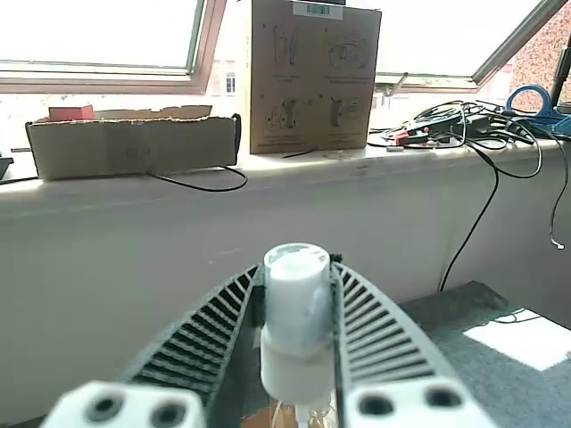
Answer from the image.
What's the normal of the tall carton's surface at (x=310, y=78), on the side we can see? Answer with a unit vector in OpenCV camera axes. [0.41, 0.31, -0.86]
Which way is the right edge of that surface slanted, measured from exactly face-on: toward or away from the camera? away
